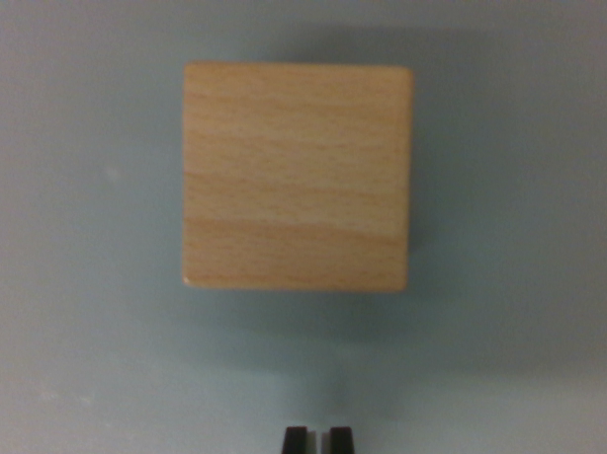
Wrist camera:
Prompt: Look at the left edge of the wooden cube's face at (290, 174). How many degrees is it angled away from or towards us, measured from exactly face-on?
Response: 3 deg away

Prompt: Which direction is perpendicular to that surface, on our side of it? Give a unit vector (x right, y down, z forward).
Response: (-0.03, 0.02, -1.00)

